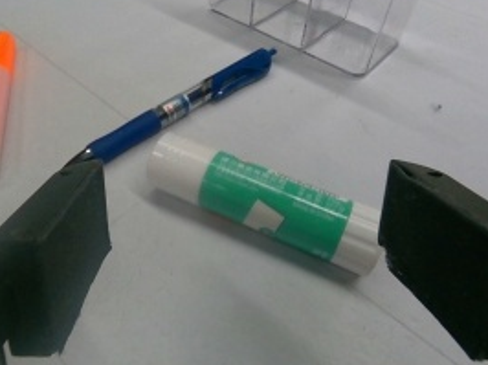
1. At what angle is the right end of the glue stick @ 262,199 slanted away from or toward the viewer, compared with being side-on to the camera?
toward by 8°
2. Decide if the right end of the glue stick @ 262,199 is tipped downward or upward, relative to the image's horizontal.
down
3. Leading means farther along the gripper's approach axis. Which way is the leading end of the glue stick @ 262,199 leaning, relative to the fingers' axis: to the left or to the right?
left
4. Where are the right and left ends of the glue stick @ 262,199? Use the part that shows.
382,250 and 152,152
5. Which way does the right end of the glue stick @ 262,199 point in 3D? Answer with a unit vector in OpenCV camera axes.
x=0.91, y=0.38, z=-0.18
